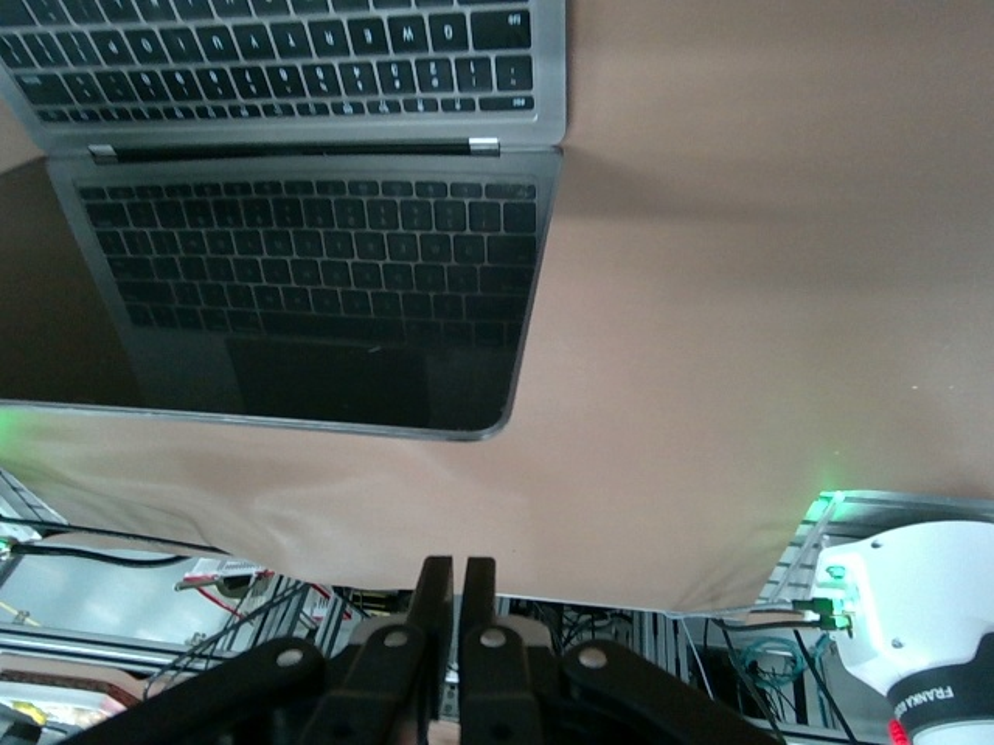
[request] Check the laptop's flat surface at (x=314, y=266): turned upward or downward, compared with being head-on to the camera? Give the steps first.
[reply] Normal (right, down, forward): (-0.08, -0.75, -0.66)
Result: up
